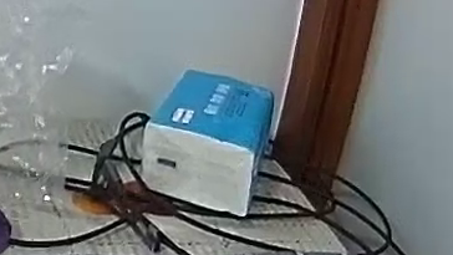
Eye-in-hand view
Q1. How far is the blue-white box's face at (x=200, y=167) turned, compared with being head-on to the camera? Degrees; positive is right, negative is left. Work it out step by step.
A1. Normal (right, down, forward): (-0.14, 0.31, -0.94)
Result: -11

